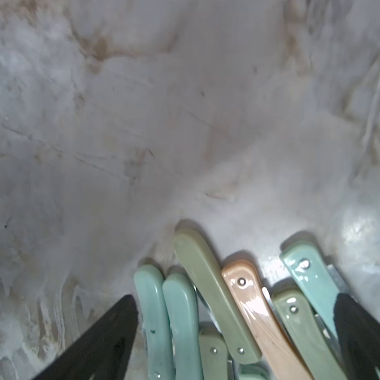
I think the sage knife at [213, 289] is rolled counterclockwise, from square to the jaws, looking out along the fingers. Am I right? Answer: yes
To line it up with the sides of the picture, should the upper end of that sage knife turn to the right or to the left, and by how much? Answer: turn it right by 27 degrees
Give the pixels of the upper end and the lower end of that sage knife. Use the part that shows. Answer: [180, 225] and [252, 367]
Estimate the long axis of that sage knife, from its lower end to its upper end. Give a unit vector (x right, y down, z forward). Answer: [-0.47, -0.88, -0.01]
